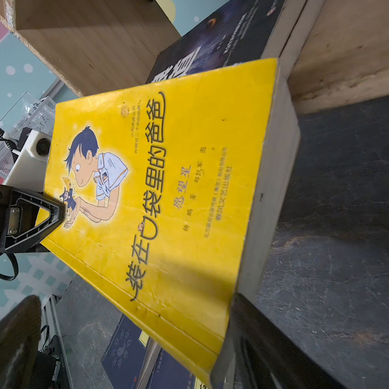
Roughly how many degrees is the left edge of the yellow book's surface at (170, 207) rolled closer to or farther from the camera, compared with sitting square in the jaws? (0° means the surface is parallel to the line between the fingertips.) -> farther from the camera by 45 degrees
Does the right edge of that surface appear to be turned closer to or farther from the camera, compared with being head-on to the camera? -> closer to the camera
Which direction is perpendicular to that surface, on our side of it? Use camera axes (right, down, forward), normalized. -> x=-0.48, y=-0.05, z=-0.88
